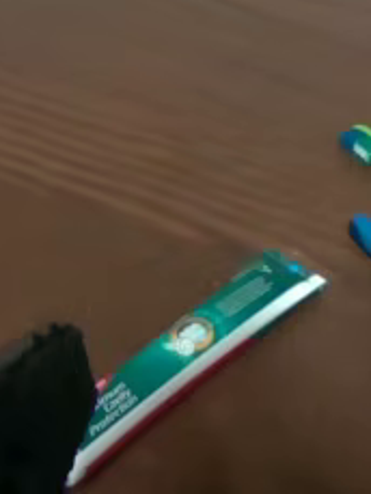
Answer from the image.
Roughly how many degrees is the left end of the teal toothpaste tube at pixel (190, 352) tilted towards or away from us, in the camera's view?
32° towards us.

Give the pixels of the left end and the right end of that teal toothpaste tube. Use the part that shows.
(54, 466) and (305, 255)

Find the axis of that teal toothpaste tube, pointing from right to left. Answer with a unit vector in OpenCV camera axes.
x=-0.68, y=0.46, z=-0.57

